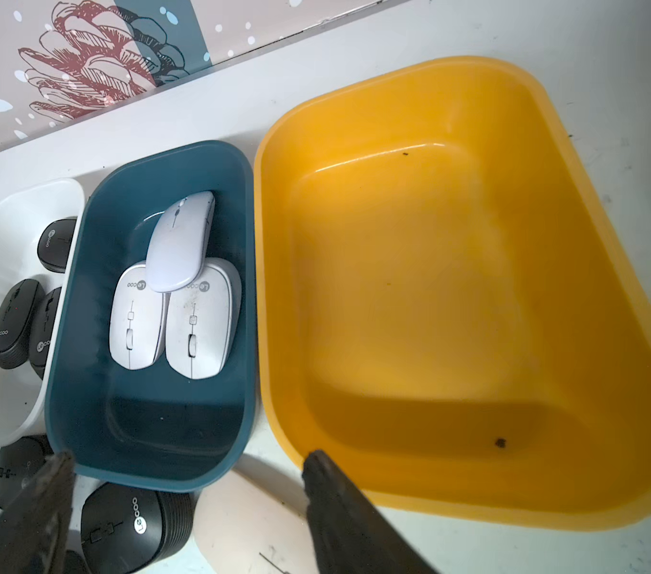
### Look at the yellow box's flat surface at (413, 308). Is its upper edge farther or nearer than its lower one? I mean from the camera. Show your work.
Normal (right, down, forward): (-0.04, -0.34, -0.94)
Result: farther

